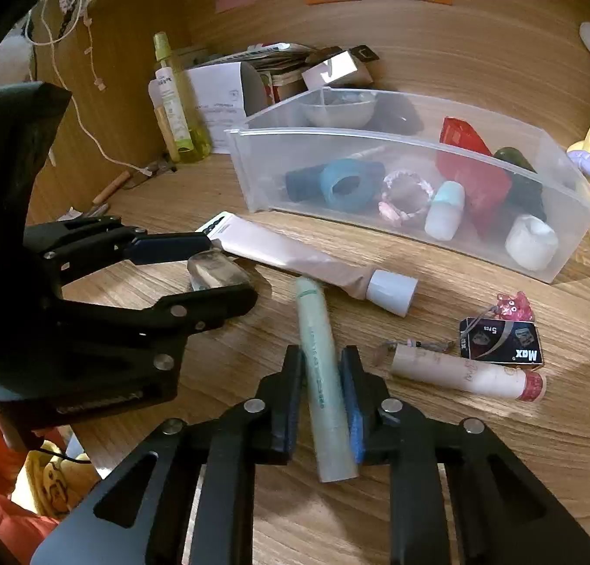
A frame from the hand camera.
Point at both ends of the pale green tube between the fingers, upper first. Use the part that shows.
(307, 276) and (338, 481)
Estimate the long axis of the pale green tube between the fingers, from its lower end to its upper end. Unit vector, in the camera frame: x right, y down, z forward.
[-0.07, -0.74, 0.67]
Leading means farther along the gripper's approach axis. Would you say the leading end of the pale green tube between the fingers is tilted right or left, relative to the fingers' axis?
Left.
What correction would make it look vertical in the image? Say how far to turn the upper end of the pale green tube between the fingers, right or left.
Turn it 9 degrees right.
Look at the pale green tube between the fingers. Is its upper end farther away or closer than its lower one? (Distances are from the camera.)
Farther away.
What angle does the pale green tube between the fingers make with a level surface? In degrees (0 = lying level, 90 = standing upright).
1 degree.
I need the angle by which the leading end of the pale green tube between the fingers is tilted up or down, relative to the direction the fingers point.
35 degrees up.
